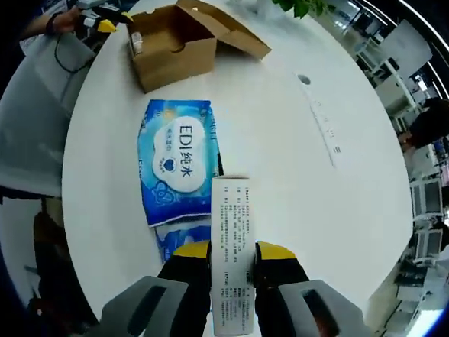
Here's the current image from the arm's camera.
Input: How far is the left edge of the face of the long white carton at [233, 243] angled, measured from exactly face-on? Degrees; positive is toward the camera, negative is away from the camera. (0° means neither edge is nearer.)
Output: 5
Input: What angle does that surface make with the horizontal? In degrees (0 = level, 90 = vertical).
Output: 9°.
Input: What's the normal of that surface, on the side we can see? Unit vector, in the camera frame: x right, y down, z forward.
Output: [0.03, -0.35, -0.94]
